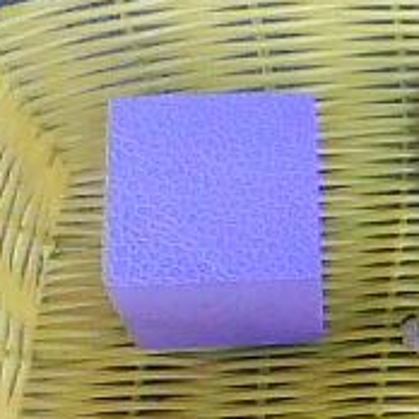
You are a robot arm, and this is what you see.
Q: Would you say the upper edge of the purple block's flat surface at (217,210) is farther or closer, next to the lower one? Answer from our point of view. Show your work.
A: Normal (right, down, forward): [-0.12, -0.43, -0.89]
Result: farther
